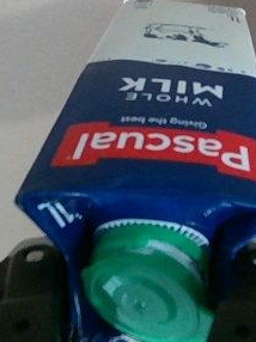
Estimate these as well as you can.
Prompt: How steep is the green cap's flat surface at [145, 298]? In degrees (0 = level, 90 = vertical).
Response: 6 degrees

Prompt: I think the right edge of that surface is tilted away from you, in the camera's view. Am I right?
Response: nope

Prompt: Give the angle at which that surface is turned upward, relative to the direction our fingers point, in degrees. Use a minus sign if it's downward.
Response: -20

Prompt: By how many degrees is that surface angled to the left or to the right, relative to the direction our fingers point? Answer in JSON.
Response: {"direction": "left", "degrees": 8}

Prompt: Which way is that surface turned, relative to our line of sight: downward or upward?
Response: down

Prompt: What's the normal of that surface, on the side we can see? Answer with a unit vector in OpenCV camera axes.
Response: x=-0.23, y=0.62, z=-0.75

